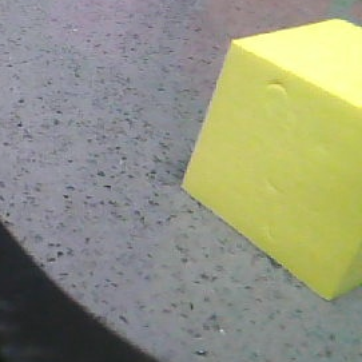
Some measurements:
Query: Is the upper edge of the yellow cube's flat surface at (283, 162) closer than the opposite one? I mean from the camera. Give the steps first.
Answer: Normal (right, down, forward): [-0.67, 0.24, -0.71]
Result: yes
